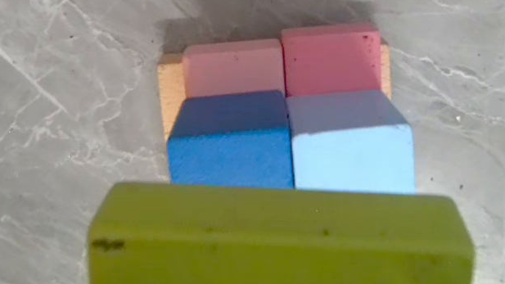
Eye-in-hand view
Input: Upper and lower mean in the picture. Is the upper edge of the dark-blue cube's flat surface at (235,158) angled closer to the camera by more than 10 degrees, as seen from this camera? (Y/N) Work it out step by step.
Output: Normal (right, down, forward): (0.00, 0.31, -0.95)
Result: Y
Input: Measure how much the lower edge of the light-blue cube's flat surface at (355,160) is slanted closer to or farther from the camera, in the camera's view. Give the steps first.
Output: Normal (right, down, forward): (0.01, 0.33, -0.94)
Result: farther from the camera by 21 degrees
